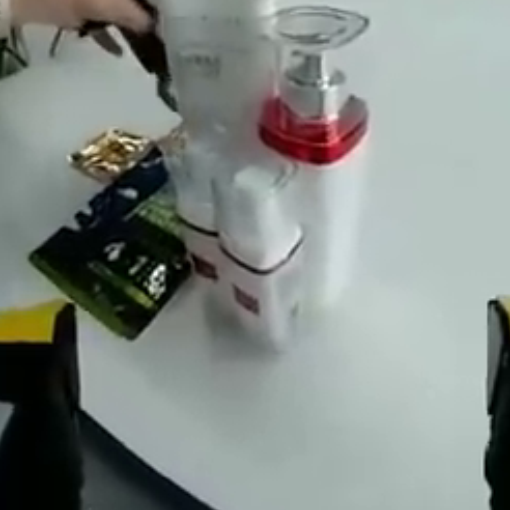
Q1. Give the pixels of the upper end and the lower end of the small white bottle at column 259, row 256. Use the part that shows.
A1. column 247, row 163 and column 272, row 348

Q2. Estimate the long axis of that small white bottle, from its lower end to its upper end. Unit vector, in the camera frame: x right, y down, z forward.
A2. (-0.10, -0.70, -0.71)

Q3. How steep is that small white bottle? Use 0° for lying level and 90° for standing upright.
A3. 84 degrees

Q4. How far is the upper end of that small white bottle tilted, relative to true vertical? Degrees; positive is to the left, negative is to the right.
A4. 1

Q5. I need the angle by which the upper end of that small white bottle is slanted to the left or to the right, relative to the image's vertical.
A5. left by 8 degrees

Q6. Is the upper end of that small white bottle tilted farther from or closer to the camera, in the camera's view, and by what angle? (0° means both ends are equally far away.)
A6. closer by 48 degrees

